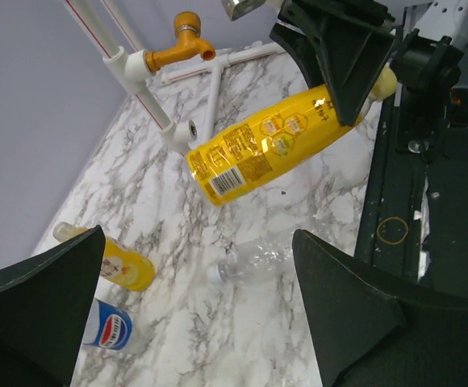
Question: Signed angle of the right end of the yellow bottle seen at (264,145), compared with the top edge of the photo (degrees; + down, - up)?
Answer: -31

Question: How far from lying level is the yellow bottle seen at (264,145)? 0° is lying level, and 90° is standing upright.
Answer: 3 degrees

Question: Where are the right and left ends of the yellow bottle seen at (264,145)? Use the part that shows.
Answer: (337,101) and (197,184)

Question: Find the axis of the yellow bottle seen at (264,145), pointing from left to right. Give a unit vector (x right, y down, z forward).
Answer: [0.86, -0.50, -0.10]

